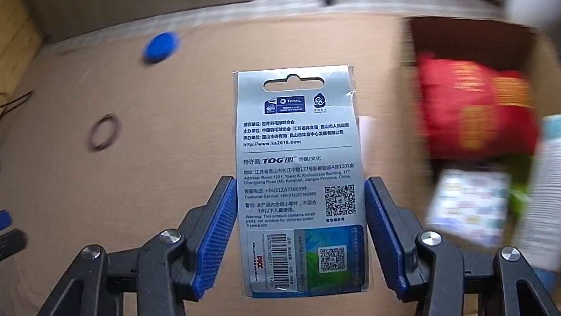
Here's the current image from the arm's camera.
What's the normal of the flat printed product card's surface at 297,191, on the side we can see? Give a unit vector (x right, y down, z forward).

(-0.10, -0.15, -0.98)

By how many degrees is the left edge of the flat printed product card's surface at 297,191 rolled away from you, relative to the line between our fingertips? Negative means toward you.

2

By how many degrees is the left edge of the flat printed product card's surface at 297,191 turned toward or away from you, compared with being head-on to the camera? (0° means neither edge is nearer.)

away from me by 2 deg

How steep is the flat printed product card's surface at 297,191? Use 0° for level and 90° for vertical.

17 deg

